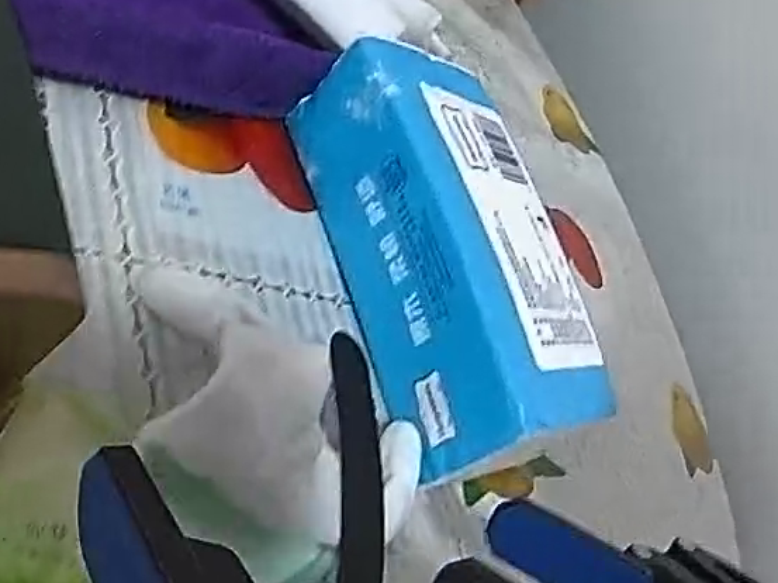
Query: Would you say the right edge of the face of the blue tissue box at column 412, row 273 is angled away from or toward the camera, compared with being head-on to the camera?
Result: Toward the camera
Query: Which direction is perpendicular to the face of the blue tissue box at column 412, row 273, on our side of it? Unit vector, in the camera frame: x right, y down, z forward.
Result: [-0.65, 0.00, -0.76]
